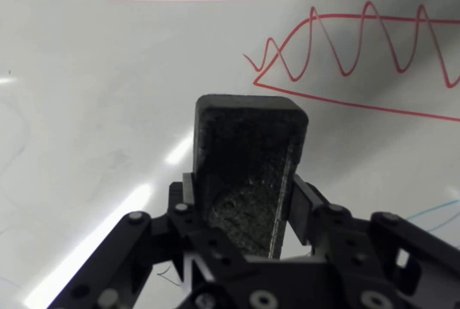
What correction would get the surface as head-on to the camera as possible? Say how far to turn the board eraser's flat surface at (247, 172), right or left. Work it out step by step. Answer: Normal (right, down, forward): x=0.13, y=0.34, z=-0.93
Result: Turn it 11 deg left.
